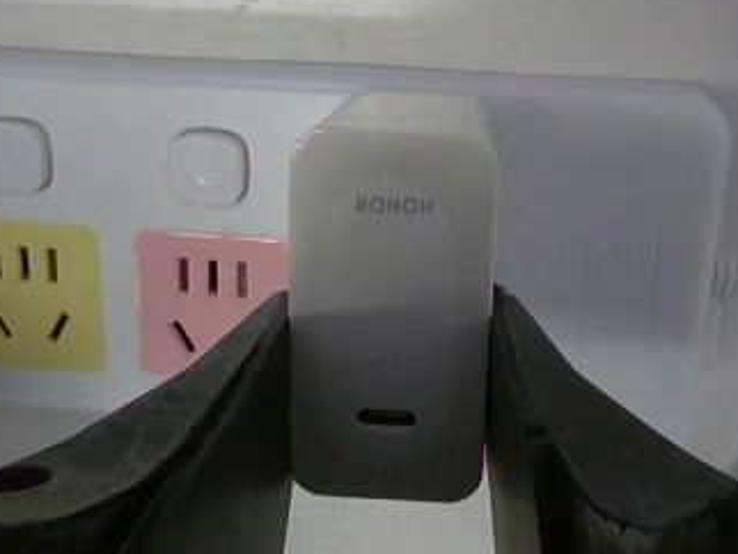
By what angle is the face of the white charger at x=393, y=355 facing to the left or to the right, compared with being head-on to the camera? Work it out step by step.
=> Normal (right, down, forward): x=-0.10, y=0.31, z=-0.95
Result: To the left by 4 degrees.
